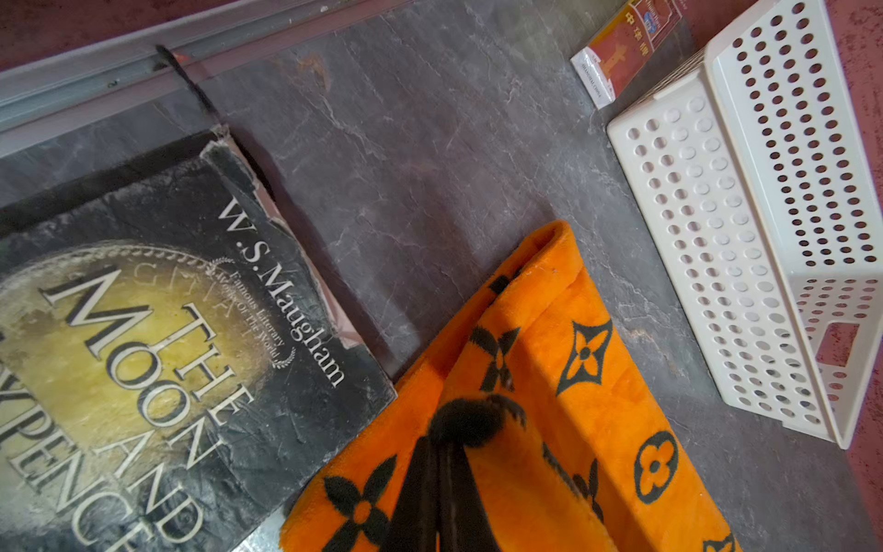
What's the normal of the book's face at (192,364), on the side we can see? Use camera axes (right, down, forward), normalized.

[0.42, -0.05, -0.91]

